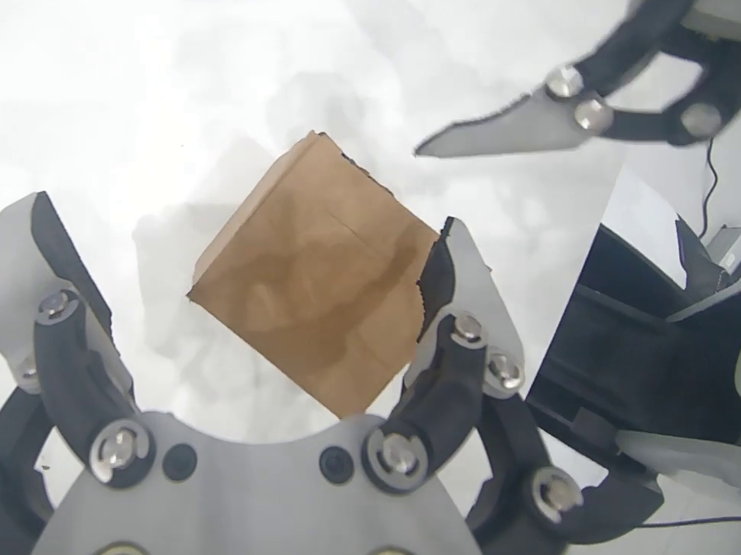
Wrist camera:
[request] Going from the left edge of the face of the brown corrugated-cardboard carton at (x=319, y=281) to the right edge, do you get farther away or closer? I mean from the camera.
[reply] Farther away.
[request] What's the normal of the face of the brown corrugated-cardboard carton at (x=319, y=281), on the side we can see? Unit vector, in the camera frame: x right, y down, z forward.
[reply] x=0.32, y=0.18, z=-0.93
